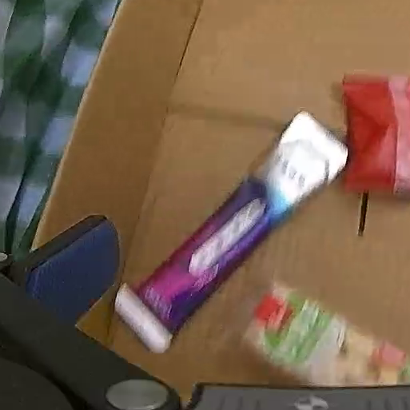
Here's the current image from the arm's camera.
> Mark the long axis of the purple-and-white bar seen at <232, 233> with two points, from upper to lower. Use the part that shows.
<329, 129> and <134, 335>
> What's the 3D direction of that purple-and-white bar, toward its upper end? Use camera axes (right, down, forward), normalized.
[0.69, -0.70, 0.20]
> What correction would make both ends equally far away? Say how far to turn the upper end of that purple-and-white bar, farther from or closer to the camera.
Turn it closer to the camera by 12°
